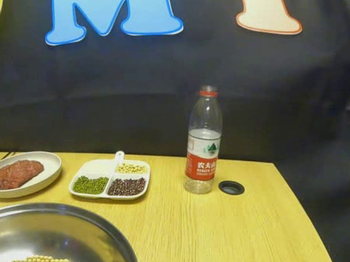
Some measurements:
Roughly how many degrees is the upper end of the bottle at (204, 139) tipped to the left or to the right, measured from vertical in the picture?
Right by 4°.
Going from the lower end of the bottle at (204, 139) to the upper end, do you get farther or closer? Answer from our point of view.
Closer.
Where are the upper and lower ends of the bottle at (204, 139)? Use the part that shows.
(207, 85) and (198, 193)
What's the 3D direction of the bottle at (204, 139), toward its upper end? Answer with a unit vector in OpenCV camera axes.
[0.05, -0.99, -0.12]
